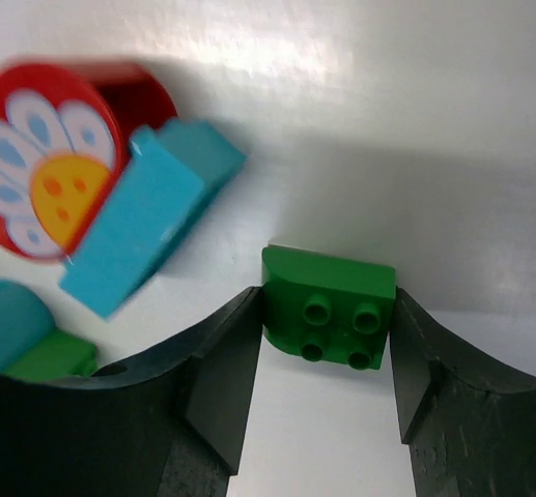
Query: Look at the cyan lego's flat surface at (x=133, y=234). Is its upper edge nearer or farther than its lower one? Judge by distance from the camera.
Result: nearer
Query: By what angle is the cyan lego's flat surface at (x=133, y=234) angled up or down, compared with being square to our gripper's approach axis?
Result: 24° up
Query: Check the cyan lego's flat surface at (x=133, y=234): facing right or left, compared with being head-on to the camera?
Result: left
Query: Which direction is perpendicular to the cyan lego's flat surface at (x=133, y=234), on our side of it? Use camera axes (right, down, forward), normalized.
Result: (-0.27, 0.43, -0.86)
